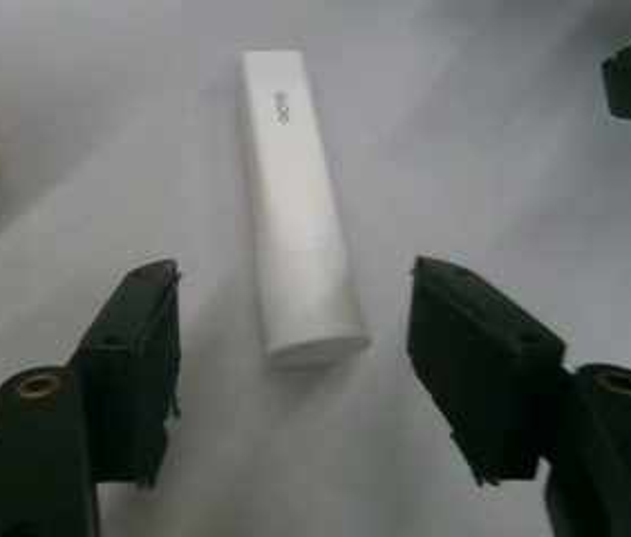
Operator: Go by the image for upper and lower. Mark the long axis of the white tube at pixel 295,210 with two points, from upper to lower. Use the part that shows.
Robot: 267,48 and 321,363
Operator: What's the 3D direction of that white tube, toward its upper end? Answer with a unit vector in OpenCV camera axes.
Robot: x=-0.16, y=-0.90, z=0.40
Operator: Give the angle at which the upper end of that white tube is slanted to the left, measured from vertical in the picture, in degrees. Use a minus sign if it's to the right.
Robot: 10
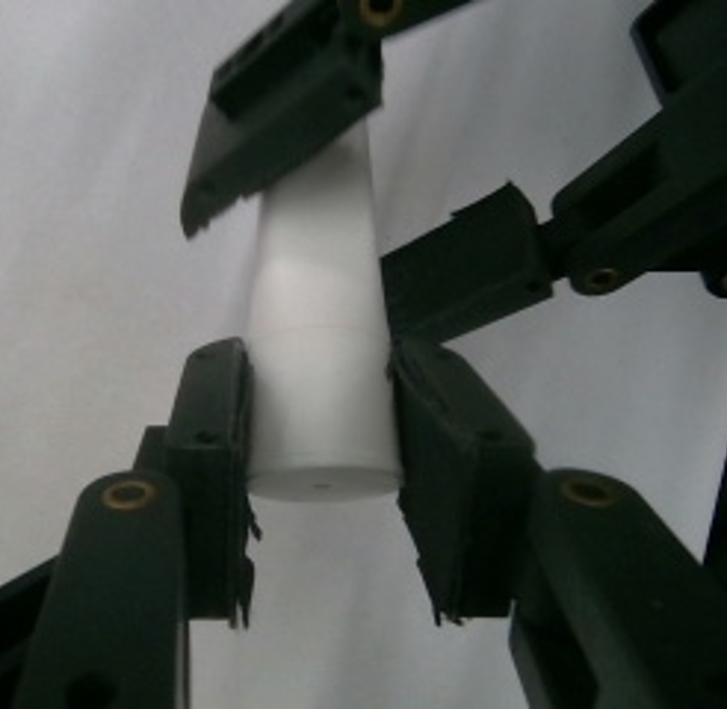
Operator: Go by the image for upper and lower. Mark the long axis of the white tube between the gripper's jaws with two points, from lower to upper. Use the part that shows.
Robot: 322,501 and 318,124
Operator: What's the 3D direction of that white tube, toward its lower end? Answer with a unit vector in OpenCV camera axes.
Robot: x=0.04, y=0.90, z=-0.43
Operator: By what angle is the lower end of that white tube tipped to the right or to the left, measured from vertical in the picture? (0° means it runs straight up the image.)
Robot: 1° to the right
